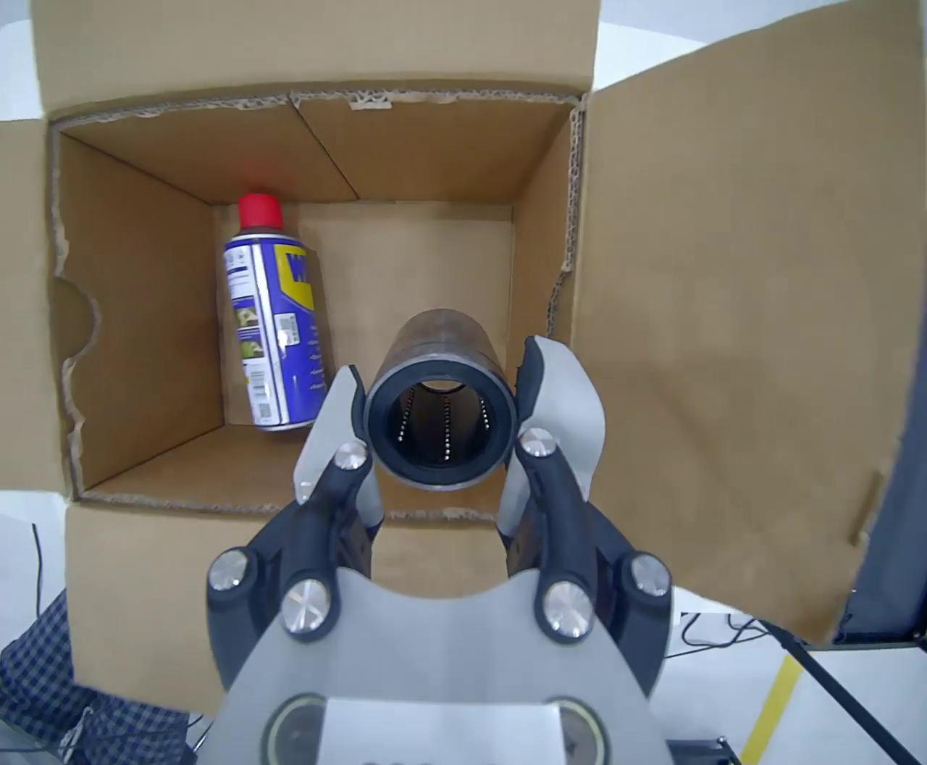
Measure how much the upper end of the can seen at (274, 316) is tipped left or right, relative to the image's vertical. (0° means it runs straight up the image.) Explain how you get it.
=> Ends: upper (258, 192); lower (292, 429)
Result: 8 degrees left
